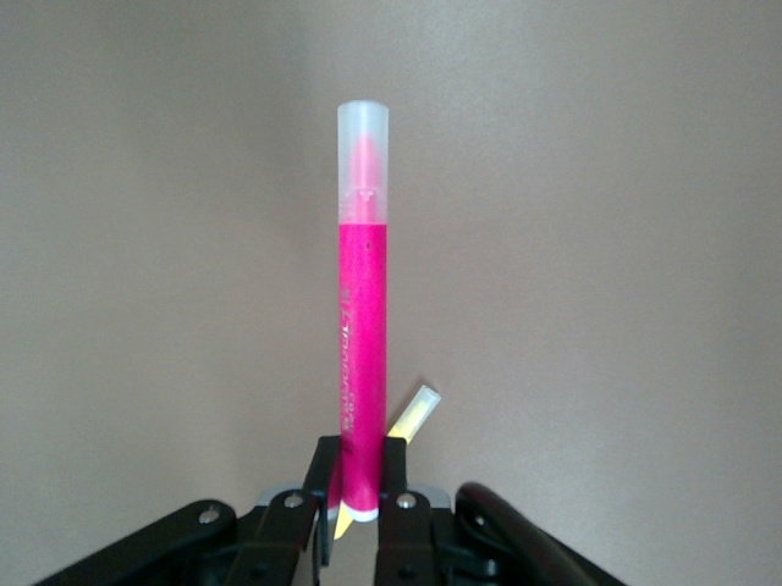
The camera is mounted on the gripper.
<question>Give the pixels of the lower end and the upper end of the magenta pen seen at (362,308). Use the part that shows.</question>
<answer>(362,520) and (363,101)</answer>
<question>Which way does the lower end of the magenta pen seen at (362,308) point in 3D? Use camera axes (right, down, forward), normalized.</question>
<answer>x=-0.01, y=0.99, z=0.10</answer>
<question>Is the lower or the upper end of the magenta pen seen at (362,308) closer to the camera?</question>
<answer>the upper end</answer>
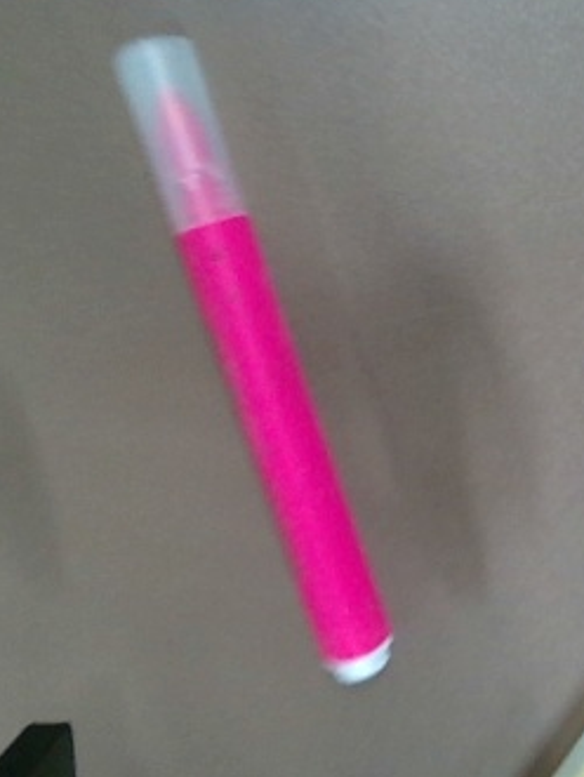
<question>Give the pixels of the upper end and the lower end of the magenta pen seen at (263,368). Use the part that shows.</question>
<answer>(145,38) and (374,676)</answer>
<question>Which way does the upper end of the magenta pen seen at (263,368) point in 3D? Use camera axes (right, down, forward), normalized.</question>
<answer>x=-0.33, y=-0.94, z=0.00</answer>
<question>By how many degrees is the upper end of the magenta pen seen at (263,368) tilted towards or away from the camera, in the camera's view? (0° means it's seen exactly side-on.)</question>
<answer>away from the camera by 2°</answer>
